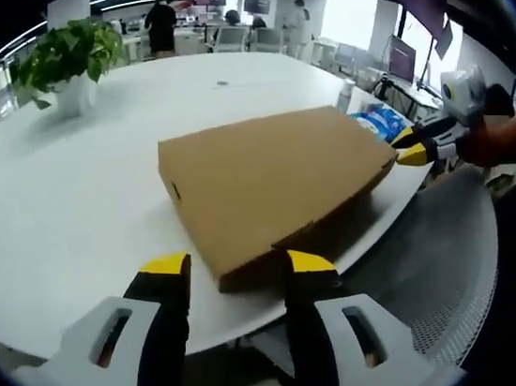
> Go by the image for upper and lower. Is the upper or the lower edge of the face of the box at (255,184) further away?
Upper
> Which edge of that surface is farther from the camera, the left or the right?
Right
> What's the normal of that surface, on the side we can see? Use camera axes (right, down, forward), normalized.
x=0.17, y=-0.60, z=-0.78
